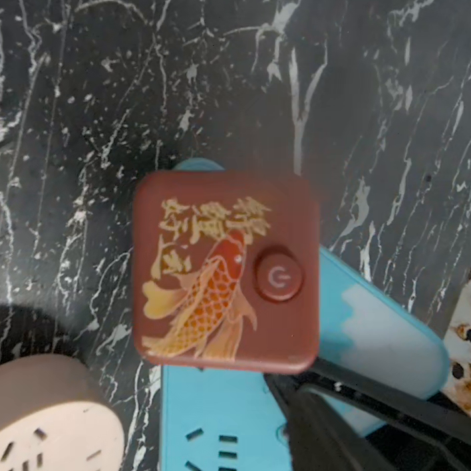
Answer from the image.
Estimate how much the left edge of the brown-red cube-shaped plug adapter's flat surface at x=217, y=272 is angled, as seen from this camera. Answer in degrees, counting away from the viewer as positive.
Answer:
-10
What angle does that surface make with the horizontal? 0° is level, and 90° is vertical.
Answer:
40°
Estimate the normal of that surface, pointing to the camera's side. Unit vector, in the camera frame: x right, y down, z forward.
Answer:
(0.21, 0.05, -0.98)
